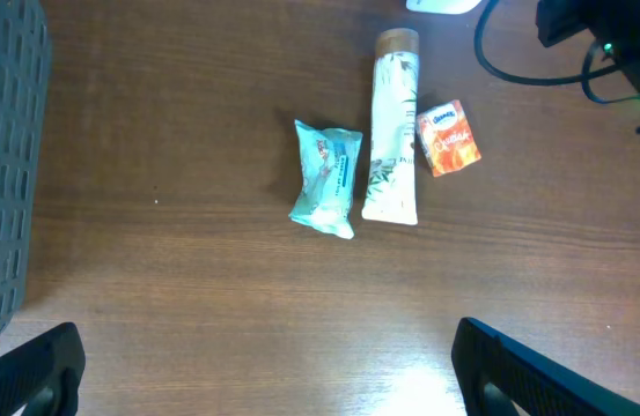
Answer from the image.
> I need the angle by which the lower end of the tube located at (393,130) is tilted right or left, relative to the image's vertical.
4 degrees left
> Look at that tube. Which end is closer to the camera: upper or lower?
Lower
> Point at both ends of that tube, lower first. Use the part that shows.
(387,223) and (399,28)
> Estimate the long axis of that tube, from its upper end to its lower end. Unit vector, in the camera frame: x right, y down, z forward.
x=-0.08, y=0.99, z=-0.11
